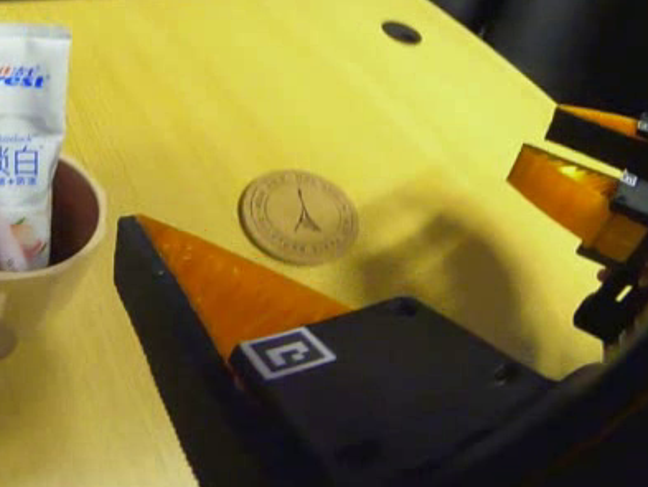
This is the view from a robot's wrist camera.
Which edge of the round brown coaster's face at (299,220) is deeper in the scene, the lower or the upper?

Upper.

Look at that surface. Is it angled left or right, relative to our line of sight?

Right.

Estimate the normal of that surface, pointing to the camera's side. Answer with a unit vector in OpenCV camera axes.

x=0.48, y=-0.48, z=-0.74

